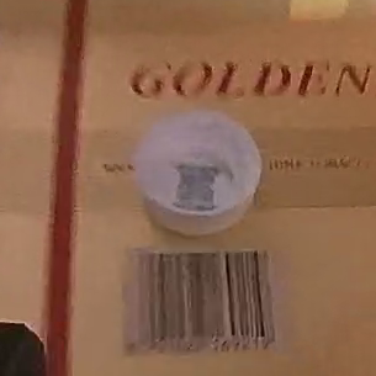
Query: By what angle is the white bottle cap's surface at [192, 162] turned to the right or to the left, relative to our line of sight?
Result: 3 degrees right
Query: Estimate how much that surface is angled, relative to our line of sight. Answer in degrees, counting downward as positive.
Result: -23
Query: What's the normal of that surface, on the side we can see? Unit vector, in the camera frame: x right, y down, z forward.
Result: x=0.04, y=-0.36, z=-0.93
